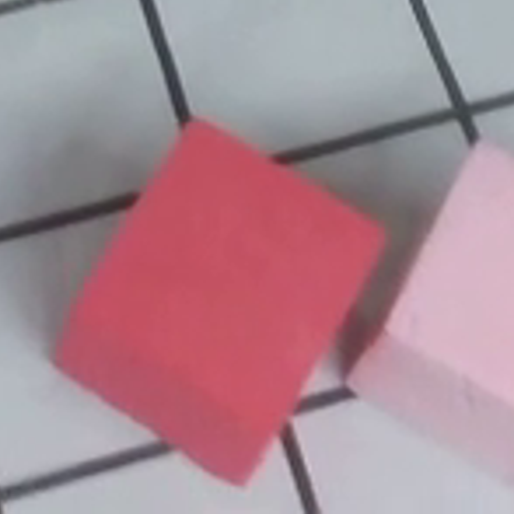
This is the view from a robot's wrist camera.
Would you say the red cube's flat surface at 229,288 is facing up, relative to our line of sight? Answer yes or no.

yes

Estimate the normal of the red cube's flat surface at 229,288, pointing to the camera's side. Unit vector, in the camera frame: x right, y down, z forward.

x=0.14, y=-0.26, z=-0.96

